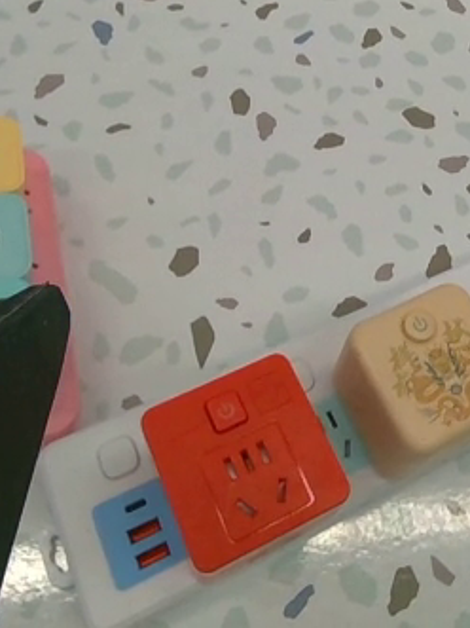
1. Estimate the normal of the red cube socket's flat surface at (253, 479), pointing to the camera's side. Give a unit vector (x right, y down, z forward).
(0.02, -0.36, -0.93)
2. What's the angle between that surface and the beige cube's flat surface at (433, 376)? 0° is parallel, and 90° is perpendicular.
1°
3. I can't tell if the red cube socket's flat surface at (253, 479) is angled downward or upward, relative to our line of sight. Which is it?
upward
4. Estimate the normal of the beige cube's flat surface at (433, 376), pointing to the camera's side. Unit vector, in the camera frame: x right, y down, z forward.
(0.01, -0.37, -0.93)
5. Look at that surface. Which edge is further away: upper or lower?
the upper edge
